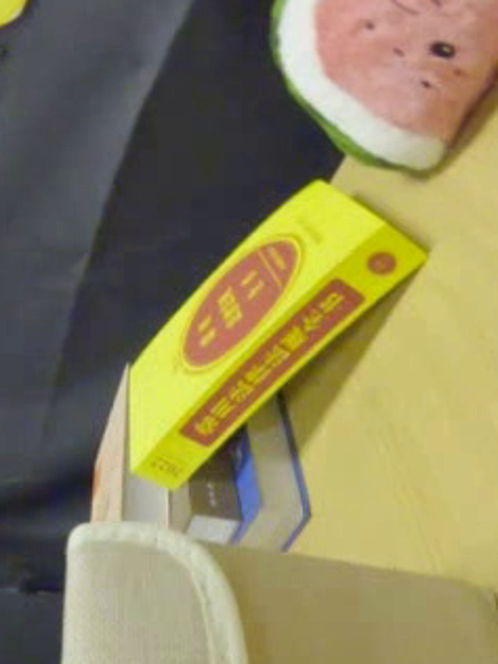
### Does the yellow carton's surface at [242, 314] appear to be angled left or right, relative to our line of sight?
left

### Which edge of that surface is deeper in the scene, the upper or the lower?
the upper edge

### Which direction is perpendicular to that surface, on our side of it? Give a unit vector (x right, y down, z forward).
(-0.76, -0.52, -0.40)

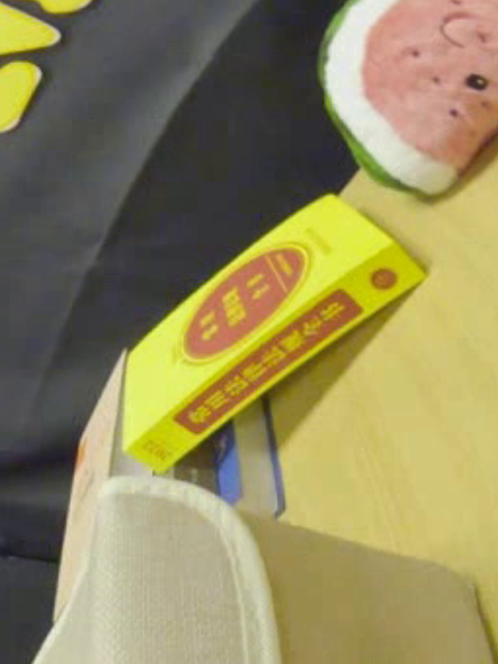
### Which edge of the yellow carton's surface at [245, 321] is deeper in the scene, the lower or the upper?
the upper edge

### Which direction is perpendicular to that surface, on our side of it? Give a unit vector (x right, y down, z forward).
(-0.67, -0.60, -0.43)

